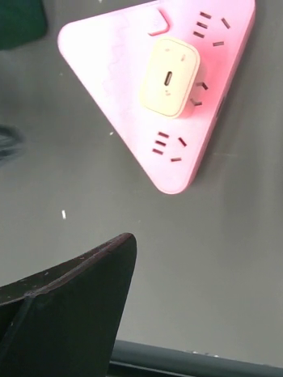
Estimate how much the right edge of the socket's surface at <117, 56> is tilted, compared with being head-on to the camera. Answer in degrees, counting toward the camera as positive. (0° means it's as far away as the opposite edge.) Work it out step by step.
Normal (right, down, forward): [-0.30, 0.22, -0.93]
Result: 21
